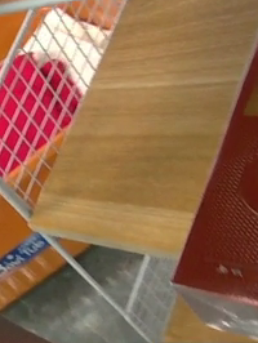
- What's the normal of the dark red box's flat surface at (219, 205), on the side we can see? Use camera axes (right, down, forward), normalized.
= (-0.31, -0.53, -0.79)
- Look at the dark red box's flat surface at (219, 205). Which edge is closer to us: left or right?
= the right edge
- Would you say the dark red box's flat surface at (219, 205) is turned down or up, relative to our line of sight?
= up
